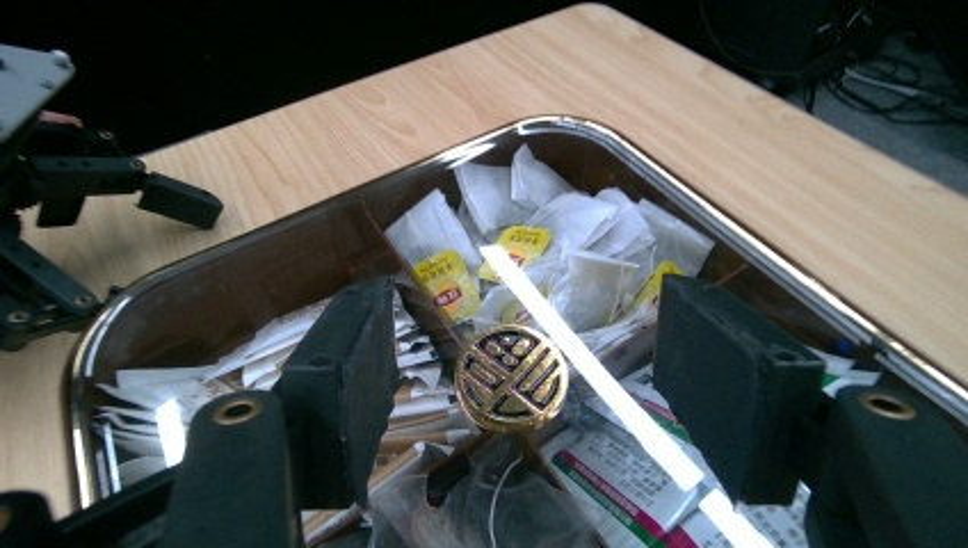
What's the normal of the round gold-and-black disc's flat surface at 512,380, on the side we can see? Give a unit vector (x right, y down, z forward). x=-0.11, y=-0.56, z=-0.82
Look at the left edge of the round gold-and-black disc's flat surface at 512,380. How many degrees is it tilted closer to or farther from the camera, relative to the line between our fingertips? 7 degrees farther
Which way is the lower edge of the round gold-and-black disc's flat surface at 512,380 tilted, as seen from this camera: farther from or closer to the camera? closer
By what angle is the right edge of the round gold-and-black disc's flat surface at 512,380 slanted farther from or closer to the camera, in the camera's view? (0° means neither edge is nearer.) 4 degrees closer
